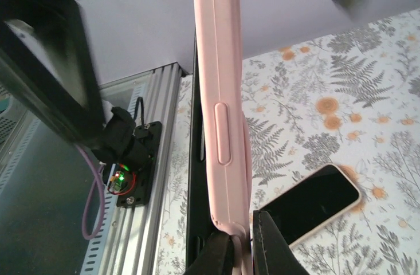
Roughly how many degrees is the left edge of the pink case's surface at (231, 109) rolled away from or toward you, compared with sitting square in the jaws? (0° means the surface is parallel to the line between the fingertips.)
Toward by 5 degrees
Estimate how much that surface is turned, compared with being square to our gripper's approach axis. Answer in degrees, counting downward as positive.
-21
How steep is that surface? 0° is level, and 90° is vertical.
43 degrees
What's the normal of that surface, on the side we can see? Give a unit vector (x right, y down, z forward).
x=-0.07, y=0.07, z=-0.99
